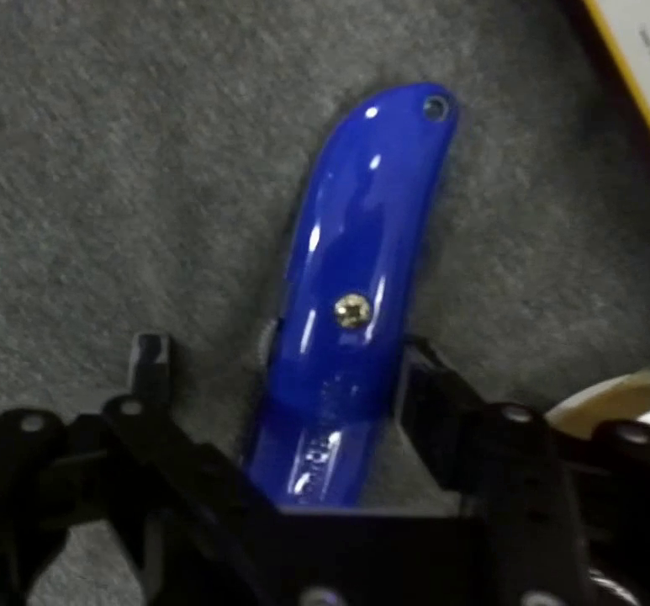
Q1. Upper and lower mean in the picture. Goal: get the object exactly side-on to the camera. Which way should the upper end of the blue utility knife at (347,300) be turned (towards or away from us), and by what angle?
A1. Turn it 6 degrees away from us

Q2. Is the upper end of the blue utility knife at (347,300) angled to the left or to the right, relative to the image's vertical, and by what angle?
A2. 14 degrees right

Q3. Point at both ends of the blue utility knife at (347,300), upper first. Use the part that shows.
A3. (404,79) and (292,510)

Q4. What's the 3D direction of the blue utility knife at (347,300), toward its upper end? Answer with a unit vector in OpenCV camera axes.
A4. [0.24, -0.97, -0.10]

